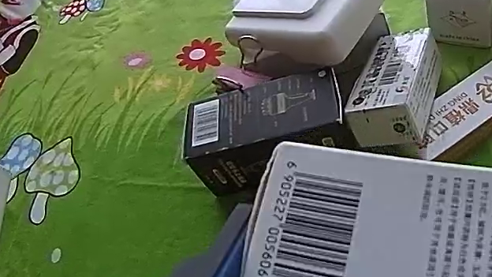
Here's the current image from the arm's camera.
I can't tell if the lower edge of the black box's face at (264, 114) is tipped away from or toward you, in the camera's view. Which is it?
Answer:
toward me
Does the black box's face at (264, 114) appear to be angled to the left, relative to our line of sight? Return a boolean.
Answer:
true
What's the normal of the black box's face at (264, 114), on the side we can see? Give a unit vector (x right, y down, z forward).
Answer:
x=-0.36, y=-0.55, z=-0.75
